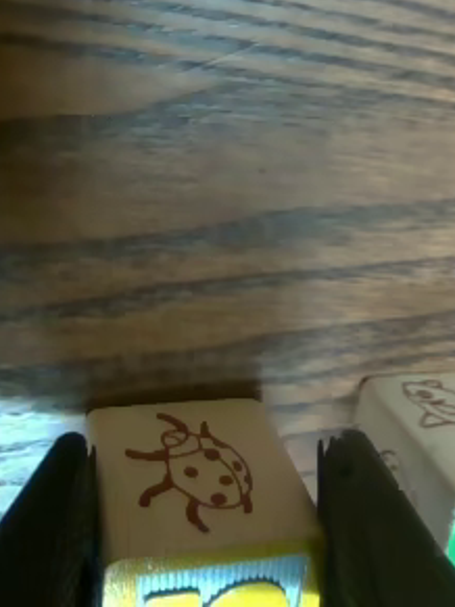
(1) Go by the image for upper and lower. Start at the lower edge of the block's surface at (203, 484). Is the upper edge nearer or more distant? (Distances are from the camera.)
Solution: More distant.
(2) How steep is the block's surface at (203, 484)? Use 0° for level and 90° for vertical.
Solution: 86°.
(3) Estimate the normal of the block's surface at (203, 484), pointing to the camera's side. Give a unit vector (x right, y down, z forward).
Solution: x=0.06, y=-0.92, z=-0.38
